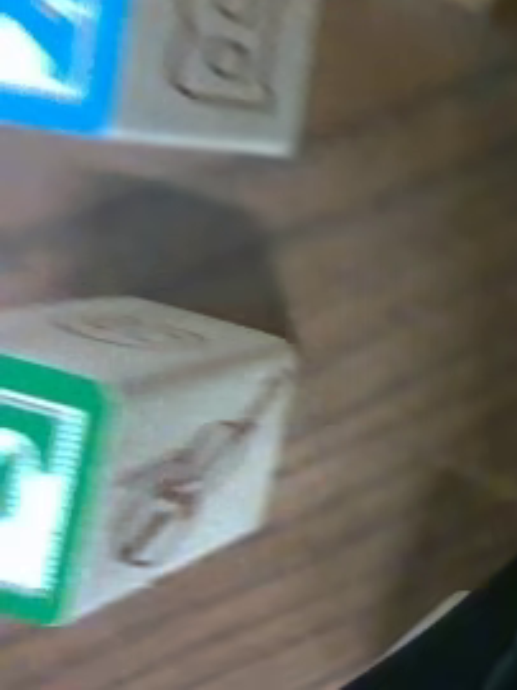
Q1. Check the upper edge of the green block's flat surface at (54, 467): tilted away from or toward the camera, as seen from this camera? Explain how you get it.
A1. Normal (right, down, forward): (-0.59, 0.13, -0.80)
Result: toward the camera

